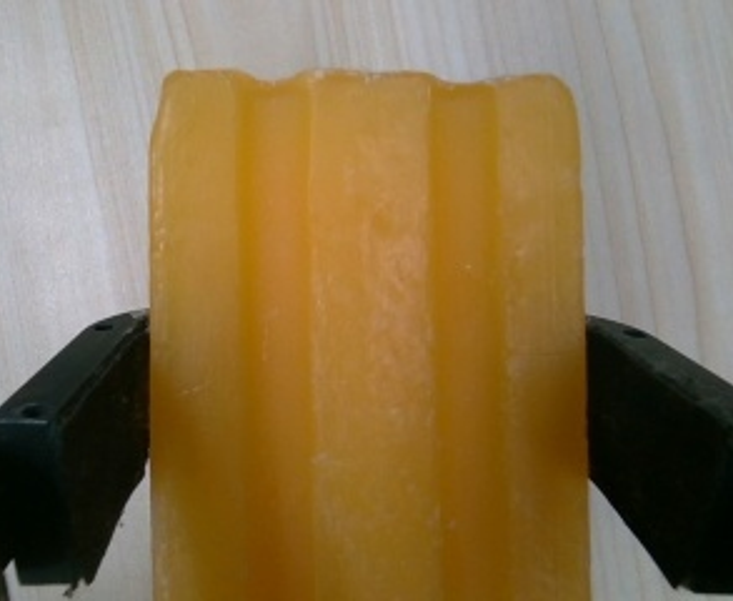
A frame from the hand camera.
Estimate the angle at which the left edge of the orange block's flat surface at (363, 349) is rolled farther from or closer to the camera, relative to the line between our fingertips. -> 0°.
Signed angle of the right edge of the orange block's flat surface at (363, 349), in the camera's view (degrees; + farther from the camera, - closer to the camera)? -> 7
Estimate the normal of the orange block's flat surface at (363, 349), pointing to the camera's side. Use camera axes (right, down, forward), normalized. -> [0.12, -0.04, -0.99]
